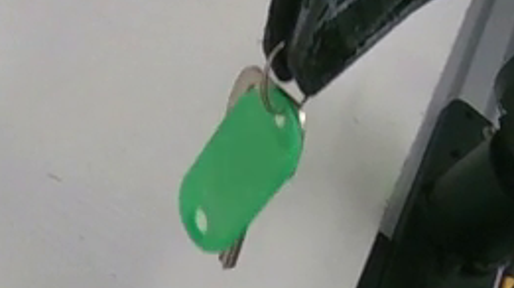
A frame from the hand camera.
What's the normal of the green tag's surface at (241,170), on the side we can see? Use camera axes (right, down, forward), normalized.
x=-0.52, y=0.21, z=-0.82
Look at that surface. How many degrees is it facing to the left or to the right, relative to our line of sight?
34 degrees to the left
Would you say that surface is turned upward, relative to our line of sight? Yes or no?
no
